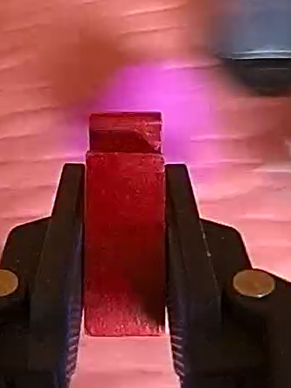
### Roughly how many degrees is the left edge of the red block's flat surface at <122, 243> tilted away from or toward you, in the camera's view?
2° toward

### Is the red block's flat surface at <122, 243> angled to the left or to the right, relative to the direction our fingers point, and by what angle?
2° right

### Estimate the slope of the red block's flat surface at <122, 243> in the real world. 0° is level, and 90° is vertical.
22°

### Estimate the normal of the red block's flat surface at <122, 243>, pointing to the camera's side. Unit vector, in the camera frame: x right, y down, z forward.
x=0.08, y=-0.08, z=-0.99

